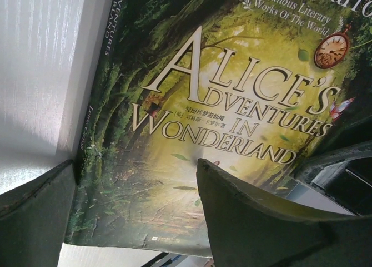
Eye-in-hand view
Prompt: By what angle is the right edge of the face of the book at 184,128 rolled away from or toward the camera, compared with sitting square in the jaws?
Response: 8° away.

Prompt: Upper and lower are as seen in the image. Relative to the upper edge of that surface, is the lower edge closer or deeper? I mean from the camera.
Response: Deeper.

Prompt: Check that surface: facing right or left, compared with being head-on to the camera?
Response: Right.

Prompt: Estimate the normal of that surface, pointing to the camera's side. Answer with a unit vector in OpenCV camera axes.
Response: [0.30, 0.51, -0.80]

